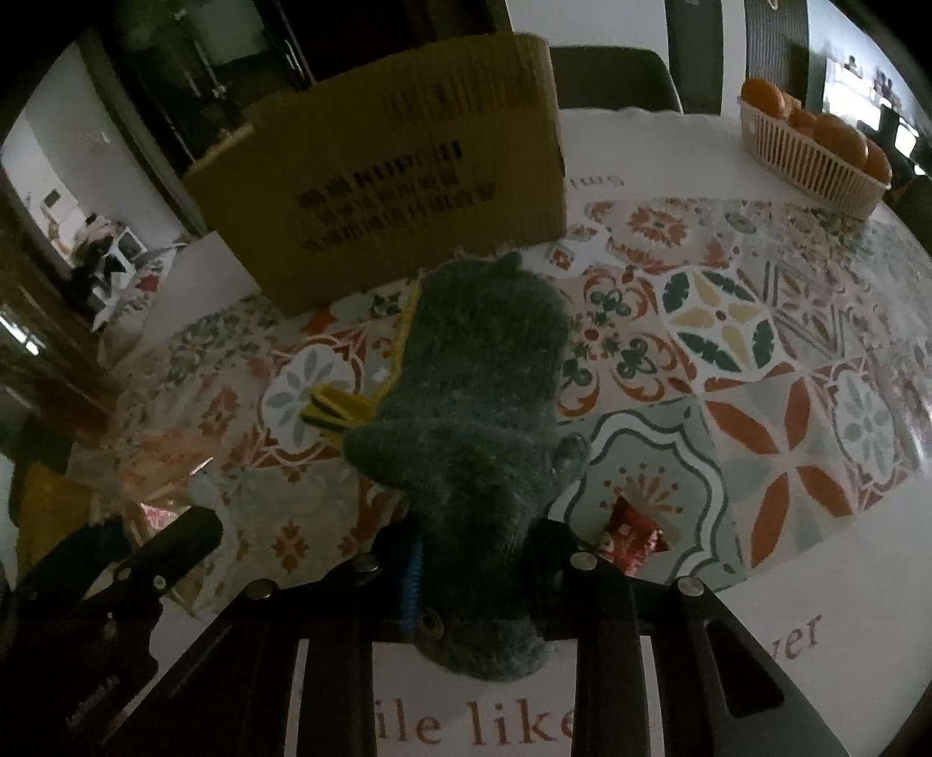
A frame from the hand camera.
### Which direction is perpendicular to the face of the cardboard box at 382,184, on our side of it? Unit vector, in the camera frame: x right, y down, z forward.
x=0.13, y=0.83, z=-0.54

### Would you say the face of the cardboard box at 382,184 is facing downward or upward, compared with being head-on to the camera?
Downward.

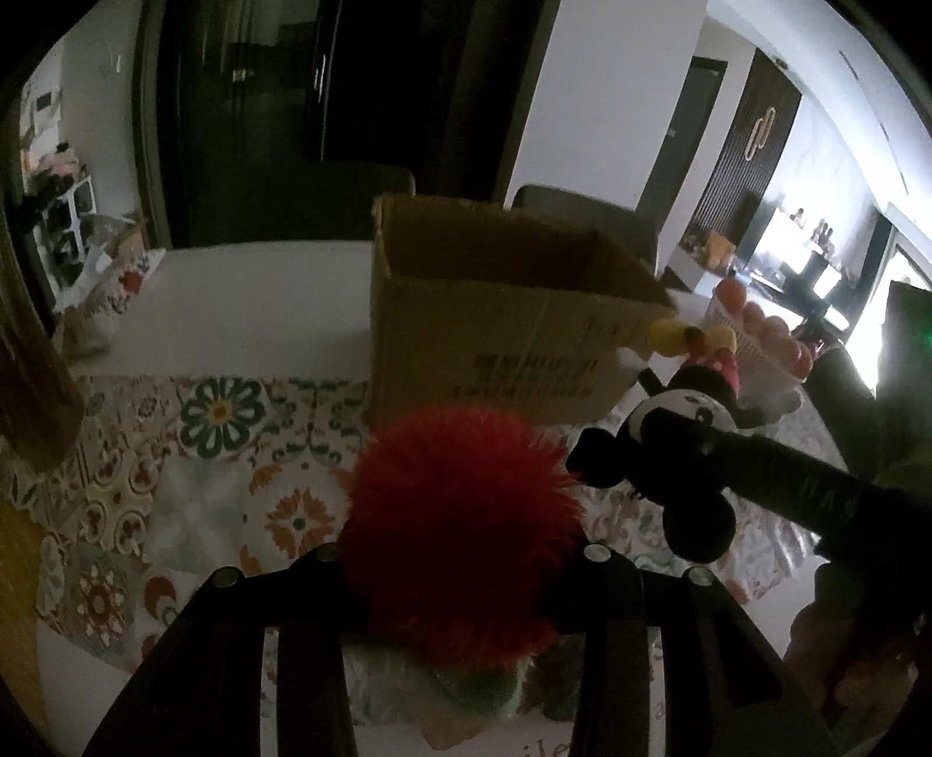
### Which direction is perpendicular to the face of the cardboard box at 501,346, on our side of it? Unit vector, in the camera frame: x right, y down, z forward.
x=0.18, y=0.75, z=-0.64

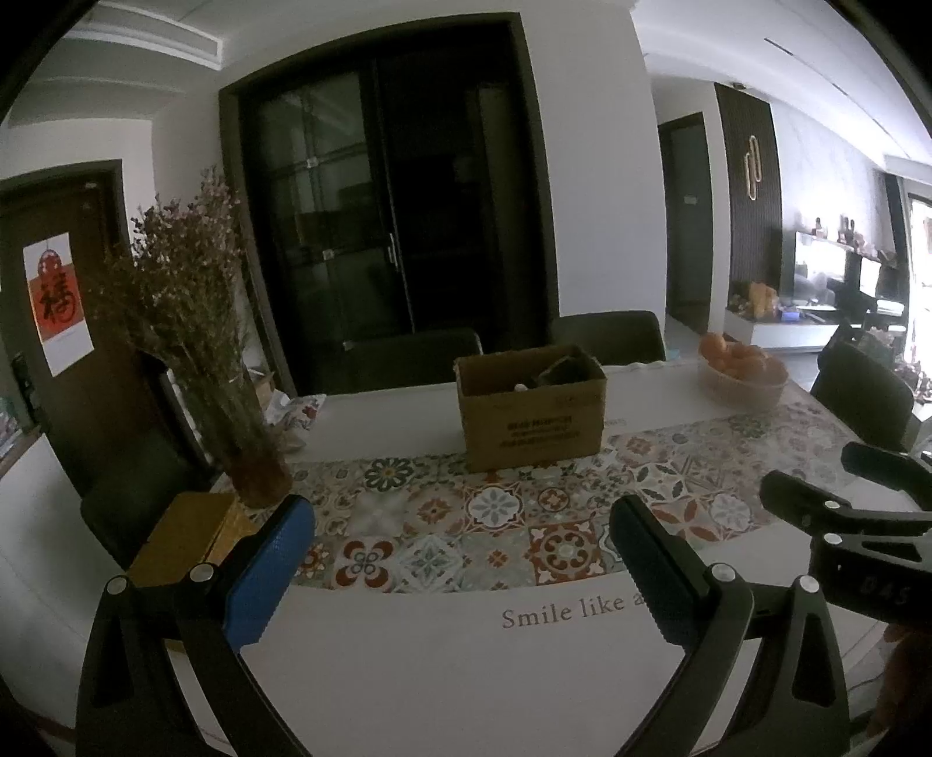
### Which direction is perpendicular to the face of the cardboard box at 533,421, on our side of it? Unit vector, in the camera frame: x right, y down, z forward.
x=0.05, y=0.46, z=-0.89

